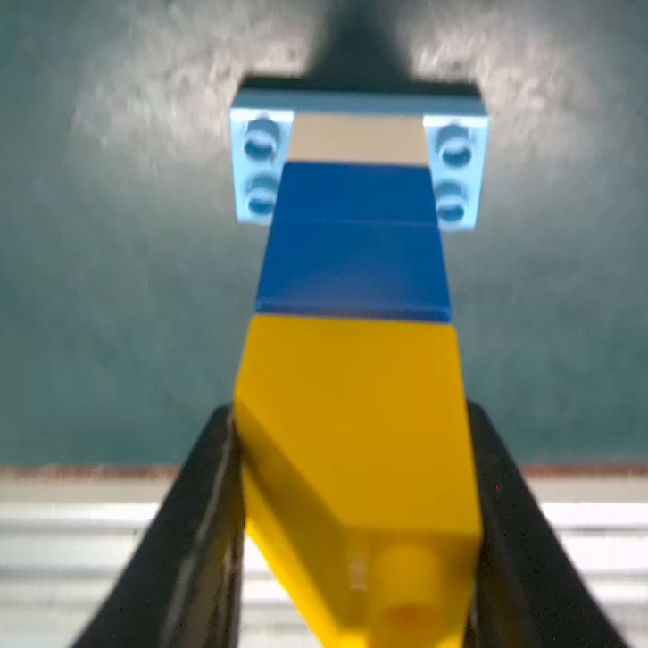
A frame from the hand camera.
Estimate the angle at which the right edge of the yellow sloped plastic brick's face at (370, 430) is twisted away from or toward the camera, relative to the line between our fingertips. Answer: 2° toward
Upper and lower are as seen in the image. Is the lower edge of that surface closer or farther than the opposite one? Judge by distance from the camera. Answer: Closer
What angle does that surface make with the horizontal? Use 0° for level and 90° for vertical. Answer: 86°
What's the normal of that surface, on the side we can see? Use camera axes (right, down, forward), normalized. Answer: [-0.04, -0.65, -0.76]
